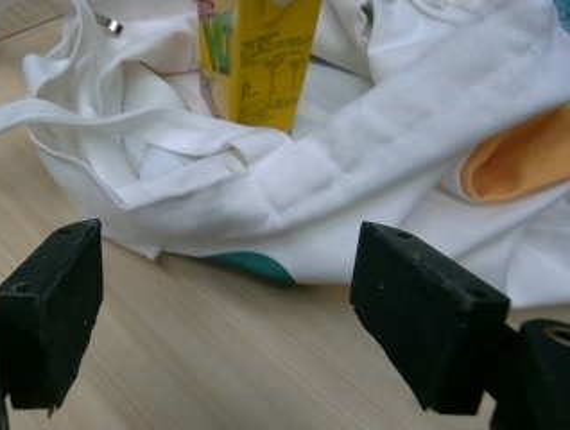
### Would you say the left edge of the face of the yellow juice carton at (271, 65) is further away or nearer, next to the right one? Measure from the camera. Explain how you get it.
Normal (right, down, forward): x=0.43, y=0.77, z=-0.47
Result: Nearer

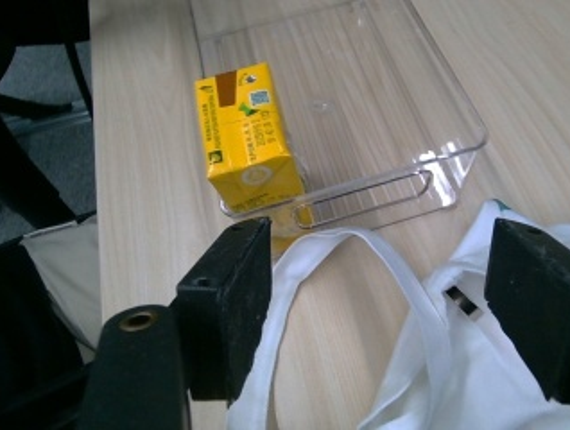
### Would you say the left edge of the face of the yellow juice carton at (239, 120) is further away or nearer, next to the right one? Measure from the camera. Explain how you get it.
Normal (right, down, forward): x=-0.21, y=-0.43, z=-0.88
Result: Further away

